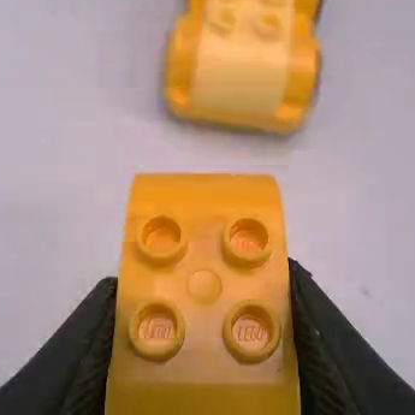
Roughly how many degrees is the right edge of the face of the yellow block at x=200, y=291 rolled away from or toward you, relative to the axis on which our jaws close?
1° away
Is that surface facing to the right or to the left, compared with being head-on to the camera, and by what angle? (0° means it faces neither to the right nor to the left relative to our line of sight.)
1° right
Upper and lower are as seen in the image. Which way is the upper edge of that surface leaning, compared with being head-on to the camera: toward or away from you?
away
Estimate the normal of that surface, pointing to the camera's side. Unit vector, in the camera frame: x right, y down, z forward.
[0.03, -0.42, -0.91]
